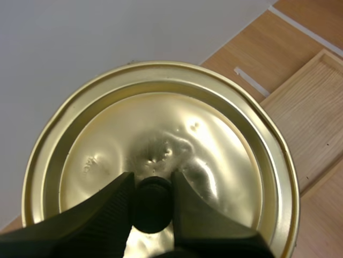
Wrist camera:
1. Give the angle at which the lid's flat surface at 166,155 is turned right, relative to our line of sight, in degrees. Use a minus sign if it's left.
-5
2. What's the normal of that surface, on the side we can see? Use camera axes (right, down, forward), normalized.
(-0.07, -0.11, -0.99)
